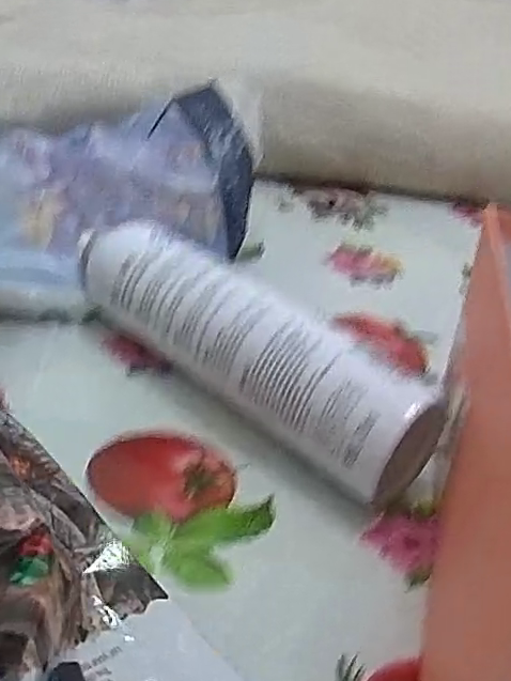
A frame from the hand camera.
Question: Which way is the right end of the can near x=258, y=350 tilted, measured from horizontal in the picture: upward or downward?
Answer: down

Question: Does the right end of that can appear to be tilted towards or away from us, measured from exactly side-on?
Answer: towards

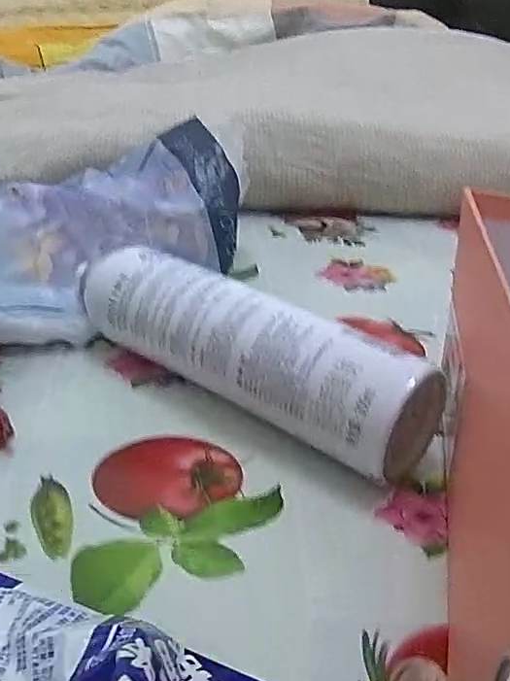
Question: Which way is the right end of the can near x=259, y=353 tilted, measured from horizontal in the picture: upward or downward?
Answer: down

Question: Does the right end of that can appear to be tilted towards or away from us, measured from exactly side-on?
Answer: towards

